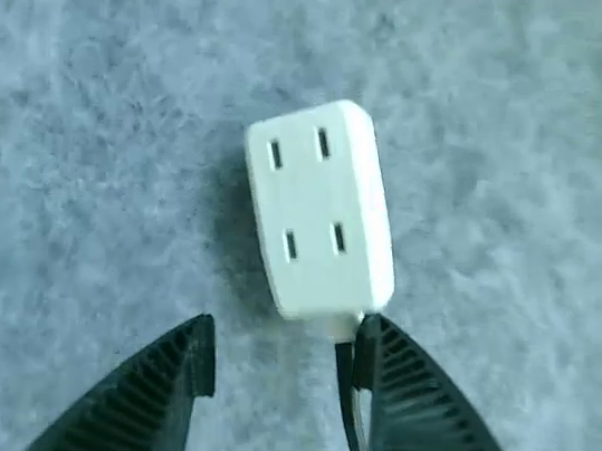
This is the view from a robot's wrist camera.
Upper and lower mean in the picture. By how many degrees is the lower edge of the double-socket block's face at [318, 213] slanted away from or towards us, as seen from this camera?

3° away.

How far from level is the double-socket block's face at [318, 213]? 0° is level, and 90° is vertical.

33°.

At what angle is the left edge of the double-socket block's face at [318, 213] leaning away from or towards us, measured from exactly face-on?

16° away.

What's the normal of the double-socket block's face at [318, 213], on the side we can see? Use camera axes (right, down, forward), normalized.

x=-0.31, y=0.08, z=-0.95

